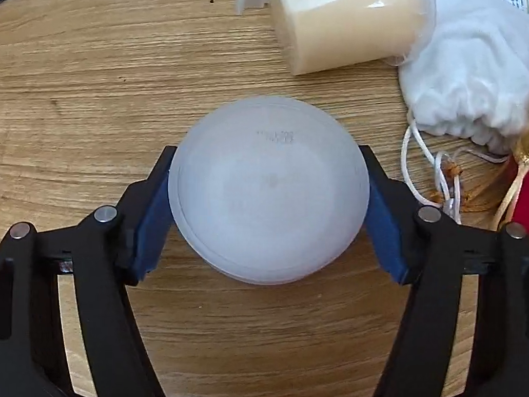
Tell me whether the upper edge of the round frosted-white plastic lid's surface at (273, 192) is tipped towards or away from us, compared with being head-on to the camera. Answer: away
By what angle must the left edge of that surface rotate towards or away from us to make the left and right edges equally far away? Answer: turn it away from us by 5°
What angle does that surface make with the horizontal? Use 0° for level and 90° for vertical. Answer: 5°
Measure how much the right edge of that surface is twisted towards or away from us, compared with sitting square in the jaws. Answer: away by 3°
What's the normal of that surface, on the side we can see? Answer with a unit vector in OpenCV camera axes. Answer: (0.05, -0.20, -0.98)
